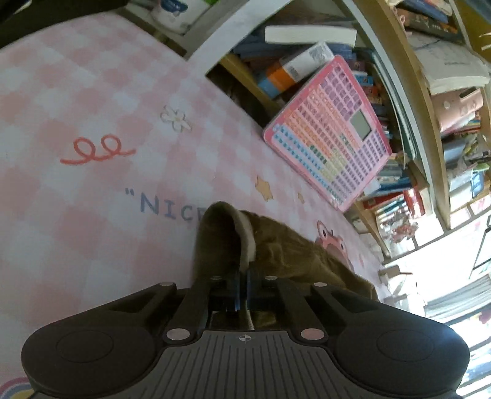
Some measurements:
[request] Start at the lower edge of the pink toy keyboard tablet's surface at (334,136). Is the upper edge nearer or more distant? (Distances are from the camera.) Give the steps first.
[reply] Normal (right, down, forward): [0.34, 0.52, -0.79]
Result: Nearer.
